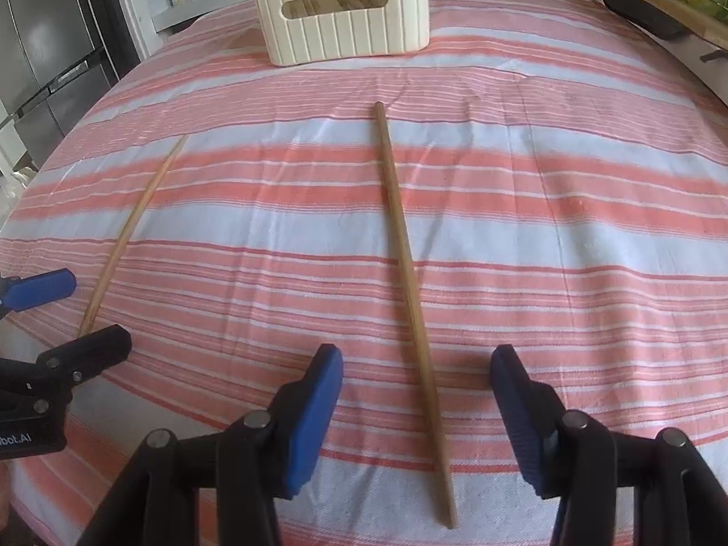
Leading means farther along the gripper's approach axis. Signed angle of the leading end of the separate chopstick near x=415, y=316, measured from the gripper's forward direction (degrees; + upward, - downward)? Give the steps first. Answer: Ends: upper x=377, y=102; lower x=455, y=528
Axis, lower to upper (right, down, forward): x=-0.08, y=-0.82, z=0.56
Fingers: x=0.14, y=-0.30, z=0.95
Result: 39
